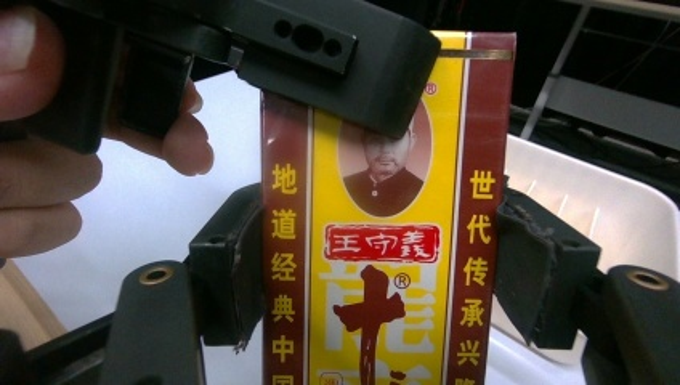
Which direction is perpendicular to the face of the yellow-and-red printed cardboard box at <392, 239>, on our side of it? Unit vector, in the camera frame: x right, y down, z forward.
(0.00, 0.13, -0.99)

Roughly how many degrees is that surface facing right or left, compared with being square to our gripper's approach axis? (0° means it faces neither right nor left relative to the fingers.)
0°

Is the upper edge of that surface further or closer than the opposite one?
Closer

